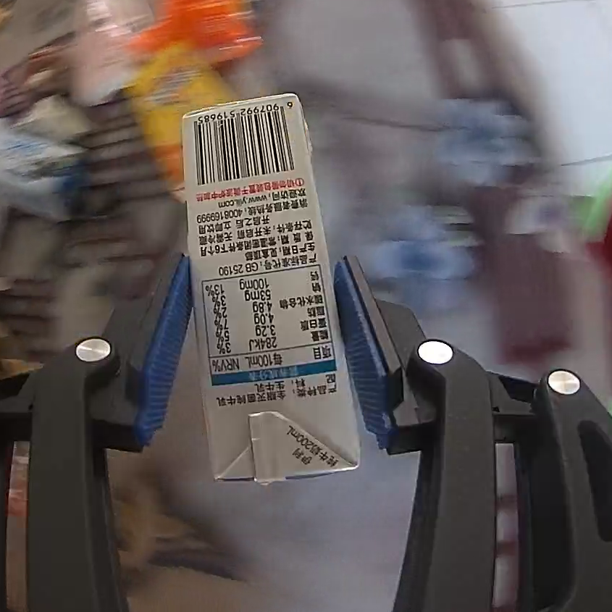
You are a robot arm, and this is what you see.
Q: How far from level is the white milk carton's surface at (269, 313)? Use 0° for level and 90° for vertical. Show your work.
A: Normal (right, down, forward): x=0.01, y=-0.03, z=-1.00
Up: x=-0.24, y=-0.21, z=-0.95
Result: 18 degrees
